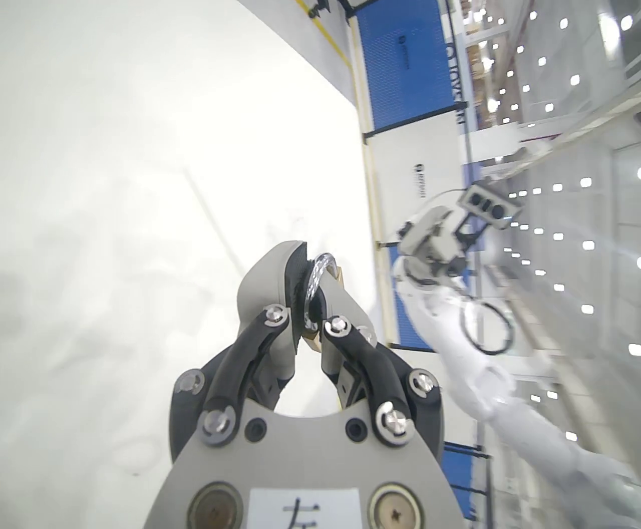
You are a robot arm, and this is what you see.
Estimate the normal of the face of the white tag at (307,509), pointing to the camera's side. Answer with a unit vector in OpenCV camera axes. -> [0.11, -0.69, -0.71]
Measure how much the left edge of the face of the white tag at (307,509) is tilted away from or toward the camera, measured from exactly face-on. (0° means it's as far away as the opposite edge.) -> toward the camera by 4°
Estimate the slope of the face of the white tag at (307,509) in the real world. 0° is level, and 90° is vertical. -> 64°
